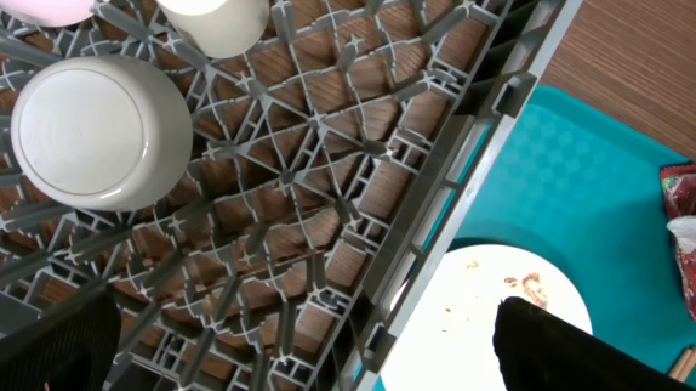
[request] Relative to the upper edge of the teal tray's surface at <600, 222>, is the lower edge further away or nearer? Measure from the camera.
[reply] Further away.
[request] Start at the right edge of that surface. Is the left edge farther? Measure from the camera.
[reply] No.
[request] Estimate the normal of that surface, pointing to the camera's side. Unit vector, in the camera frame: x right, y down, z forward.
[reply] [0.11, 0.14, -0.98]
